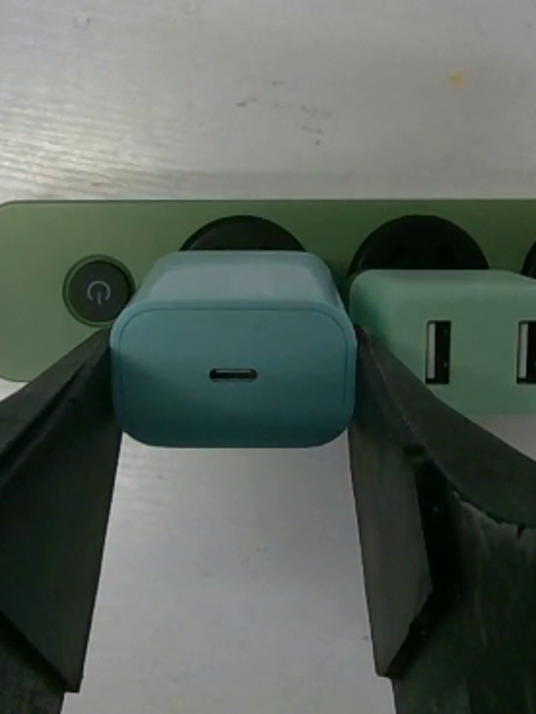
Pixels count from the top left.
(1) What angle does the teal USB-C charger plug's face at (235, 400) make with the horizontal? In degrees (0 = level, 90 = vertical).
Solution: 8 deg
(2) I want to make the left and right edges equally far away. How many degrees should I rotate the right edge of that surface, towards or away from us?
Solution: turn it 4 deg away from us
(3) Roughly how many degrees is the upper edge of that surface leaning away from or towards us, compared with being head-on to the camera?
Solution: 19 deg towards us
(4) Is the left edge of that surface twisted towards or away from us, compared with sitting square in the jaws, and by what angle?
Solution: 1 deg away from us
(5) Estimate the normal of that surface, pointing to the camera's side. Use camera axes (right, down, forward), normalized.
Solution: (-0.03, 0.26, -0.96)
